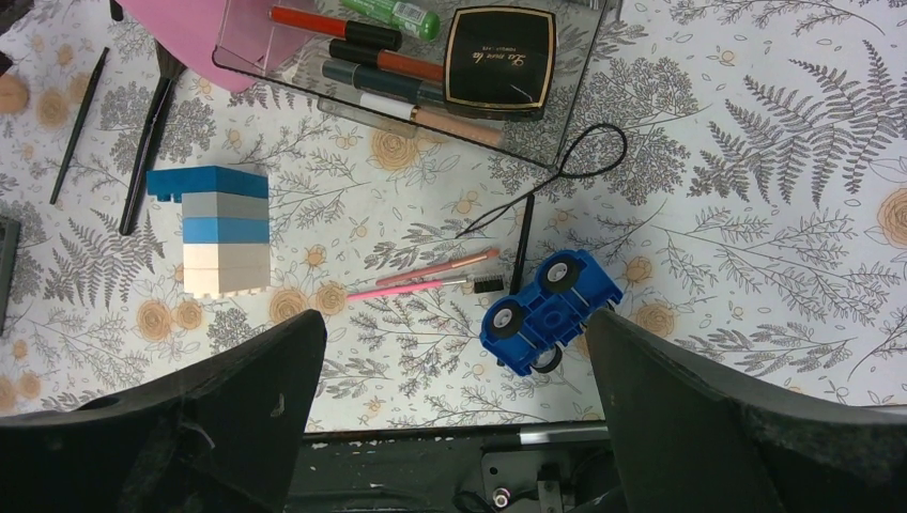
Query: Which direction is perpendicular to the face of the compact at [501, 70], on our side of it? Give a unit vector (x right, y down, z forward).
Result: (-0.16, -0.04, -0.99)
